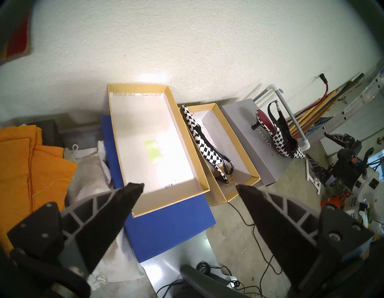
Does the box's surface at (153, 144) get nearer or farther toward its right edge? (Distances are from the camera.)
Farther

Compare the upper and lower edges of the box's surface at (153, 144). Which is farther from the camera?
Upper

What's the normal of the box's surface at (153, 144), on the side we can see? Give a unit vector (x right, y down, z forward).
(0.38, -0.43, -0.82)

